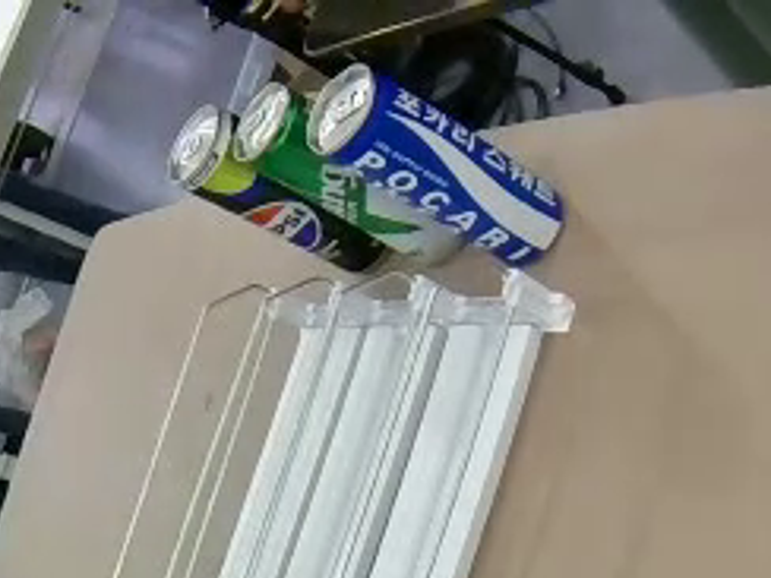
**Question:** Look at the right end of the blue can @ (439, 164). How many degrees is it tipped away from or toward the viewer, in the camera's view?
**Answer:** Away by 30°.

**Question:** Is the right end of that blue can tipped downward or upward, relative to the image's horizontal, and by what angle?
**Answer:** Down by 31°.

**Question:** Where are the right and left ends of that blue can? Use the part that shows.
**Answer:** (555, 239) and (319, 95)

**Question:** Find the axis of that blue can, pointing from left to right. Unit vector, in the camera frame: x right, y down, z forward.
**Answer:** (0.76, 0.40, 0.51)

